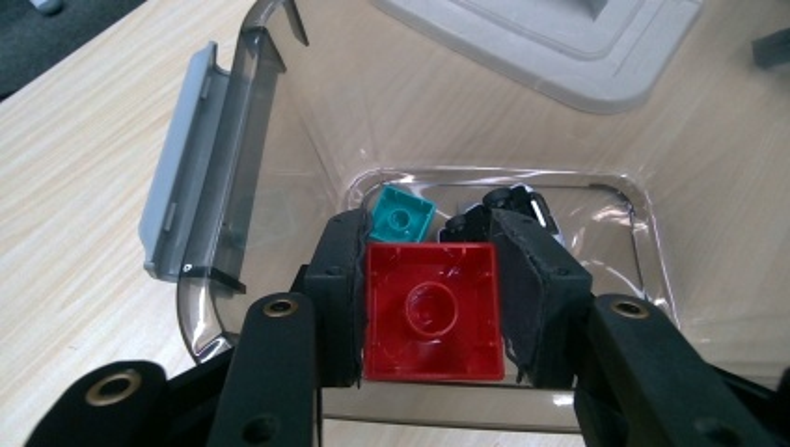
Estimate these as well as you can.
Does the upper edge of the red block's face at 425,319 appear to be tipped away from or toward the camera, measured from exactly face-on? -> away from the camera
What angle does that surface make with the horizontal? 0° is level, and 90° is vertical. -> 4 degrees
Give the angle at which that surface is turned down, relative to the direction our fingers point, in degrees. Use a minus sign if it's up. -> -39
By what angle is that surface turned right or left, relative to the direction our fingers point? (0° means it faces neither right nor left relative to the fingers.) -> right by 2 degrees
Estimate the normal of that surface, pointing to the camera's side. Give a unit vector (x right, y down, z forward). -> (0.03, -0.37, -0.93)
